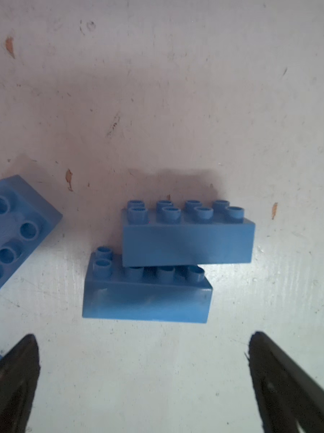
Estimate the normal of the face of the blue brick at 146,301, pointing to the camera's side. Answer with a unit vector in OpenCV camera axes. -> [0.18, 0.27, -0.94]
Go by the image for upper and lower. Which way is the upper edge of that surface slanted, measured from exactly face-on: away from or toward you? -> Toward
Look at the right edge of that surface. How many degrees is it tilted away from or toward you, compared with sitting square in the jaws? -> Away by 5 deg
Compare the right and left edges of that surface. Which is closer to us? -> Left
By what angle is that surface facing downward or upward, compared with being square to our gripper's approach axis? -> Up by 12 deg
